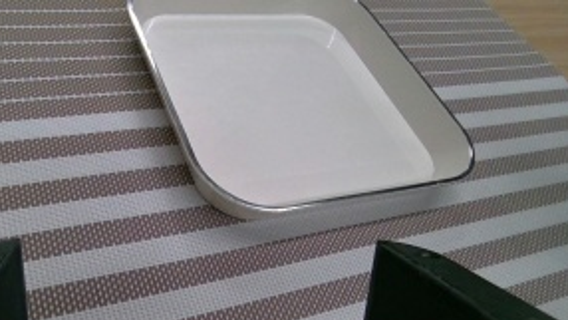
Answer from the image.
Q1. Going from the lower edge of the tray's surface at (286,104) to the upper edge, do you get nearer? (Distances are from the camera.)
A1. Nope

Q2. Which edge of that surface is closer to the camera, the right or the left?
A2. Left

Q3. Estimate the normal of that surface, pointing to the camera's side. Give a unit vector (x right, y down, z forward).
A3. [0.42, -0.60, -0.68]

